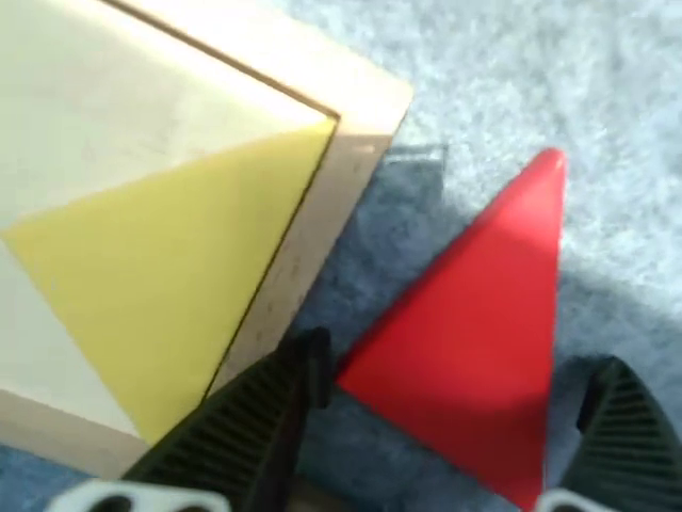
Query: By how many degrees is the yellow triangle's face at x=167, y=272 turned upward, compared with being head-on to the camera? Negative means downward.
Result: -30
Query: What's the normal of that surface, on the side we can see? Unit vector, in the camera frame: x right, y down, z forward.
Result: x=-0.04, y=0.45, z=-0.89
